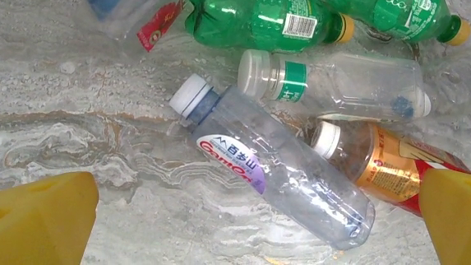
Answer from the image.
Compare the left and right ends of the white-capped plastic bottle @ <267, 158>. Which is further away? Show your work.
Ends: left <181, 86>; right <365, 240>
Axis, right to left (right, down, forward): [-0.76, -0.63, -0.17]
Result: the right end
